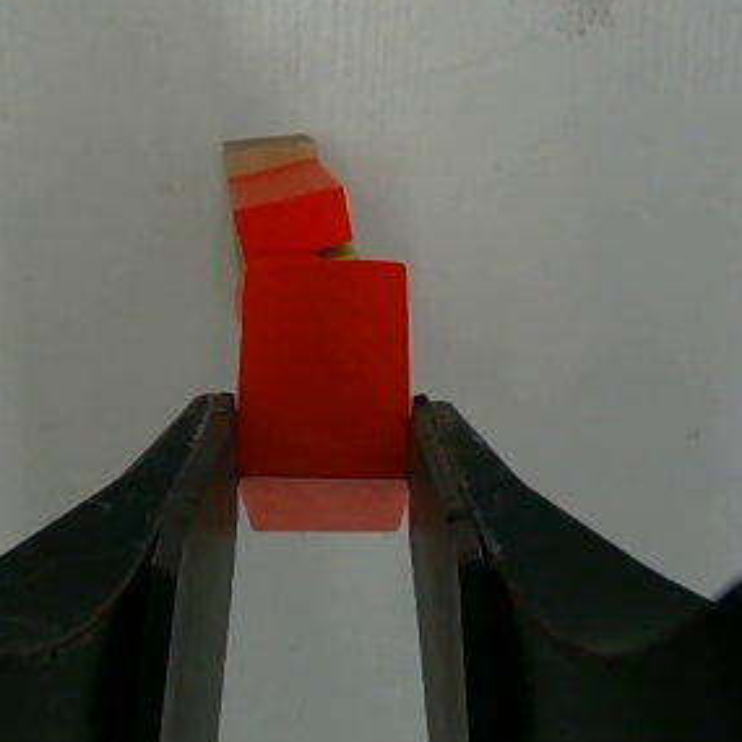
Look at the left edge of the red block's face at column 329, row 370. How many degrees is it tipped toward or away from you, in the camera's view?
Toward me by 3 degrees.
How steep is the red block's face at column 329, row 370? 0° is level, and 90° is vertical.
34 degrees.
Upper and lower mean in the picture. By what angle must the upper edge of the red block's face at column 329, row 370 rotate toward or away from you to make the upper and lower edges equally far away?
Turn it toward me by 15 degrees.
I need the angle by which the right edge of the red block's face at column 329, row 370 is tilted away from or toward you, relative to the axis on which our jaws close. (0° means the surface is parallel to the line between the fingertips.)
Away from me by 3 degrees.
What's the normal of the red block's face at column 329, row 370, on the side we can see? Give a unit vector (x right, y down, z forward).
x=0.09, y=-0.26, z=-0.96
